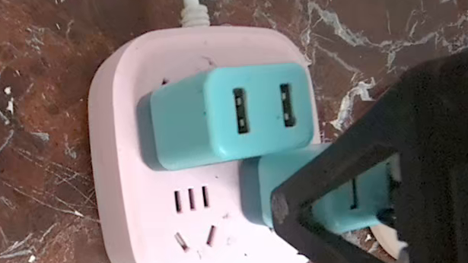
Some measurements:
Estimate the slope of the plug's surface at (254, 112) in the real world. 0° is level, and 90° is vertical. 3°
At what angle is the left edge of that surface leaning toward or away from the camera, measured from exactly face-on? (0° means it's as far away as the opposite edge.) 41° toward the camera
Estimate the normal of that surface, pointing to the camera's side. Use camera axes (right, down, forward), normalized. (0.63, -0.07, -0.77)
